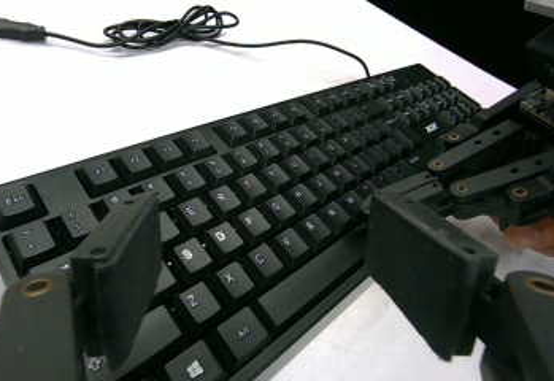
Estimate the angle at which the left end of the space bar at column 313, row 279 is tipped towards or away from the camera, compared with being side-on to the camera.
towards the camera by 40°

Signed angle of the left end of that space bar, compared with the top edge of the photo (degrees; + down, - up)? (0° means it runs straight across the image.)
40

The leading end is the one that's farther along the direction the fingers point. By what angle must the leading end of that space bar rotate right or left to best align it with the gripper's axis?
turn it left by 48°

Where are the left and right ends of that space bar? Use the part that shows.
column 263, row 321 and column 364, row 237

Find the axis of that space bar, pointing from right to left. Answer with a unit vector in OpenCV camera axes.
x=-0.66, y=0.35, z=-0.66

